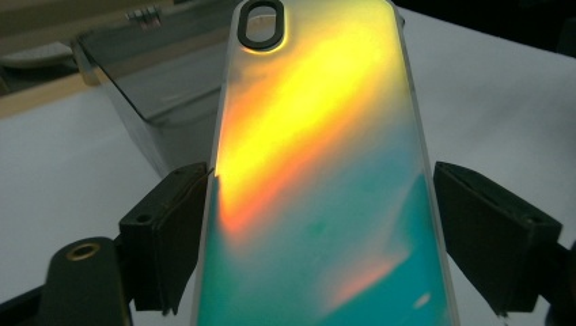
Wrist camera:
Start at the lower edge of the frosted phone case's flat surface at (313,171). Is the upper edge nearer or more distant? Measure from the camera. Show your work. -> Normal (right, down, forward): [-0.06, -0.41, -0.91]
Result: more distant
